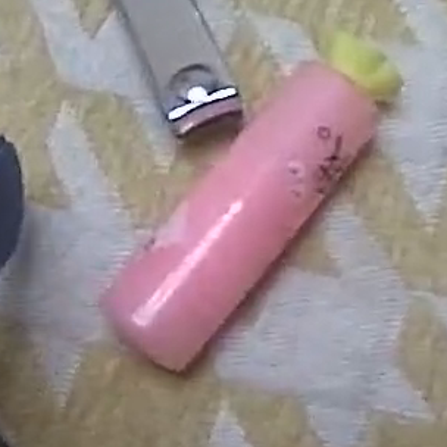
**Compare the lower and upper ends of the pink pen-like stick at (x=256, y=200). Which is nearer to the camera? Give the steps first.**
Ends: lower (x=133, y=348); upper (x=378, y=50)
Axis, upper to lower (right, down, forward): x=-0.62, y=0.76, z=-0.19
Result: Lower

